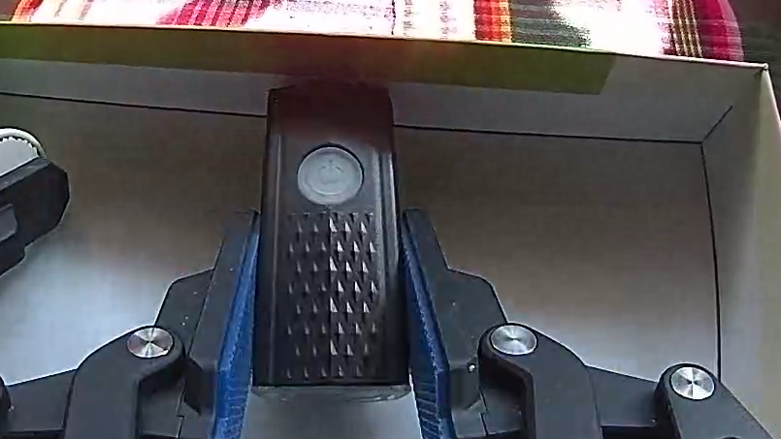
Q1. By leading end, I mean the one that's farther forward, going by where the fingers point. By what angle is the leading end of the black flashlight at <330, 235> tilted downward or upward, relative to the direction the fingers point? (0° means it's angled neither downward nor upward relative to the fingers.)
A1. 41 degrees upward.

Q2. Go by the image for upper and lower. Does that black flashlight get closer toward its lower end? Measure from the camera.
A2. Yes.

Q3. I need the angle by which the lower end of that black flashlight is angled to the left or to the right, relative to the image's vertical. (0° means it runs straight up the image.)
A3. 0 degrees.

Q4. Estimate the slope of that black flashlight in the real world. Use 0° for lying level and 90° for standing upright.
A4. 0 degrees.

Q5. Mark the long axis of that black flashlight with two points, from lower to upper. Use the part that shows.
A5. <329, 389> and <330, 80>

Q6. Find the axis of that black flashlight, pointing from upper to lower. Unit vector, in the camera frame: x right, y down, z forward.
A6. [0.05, 0.94, -0.35]

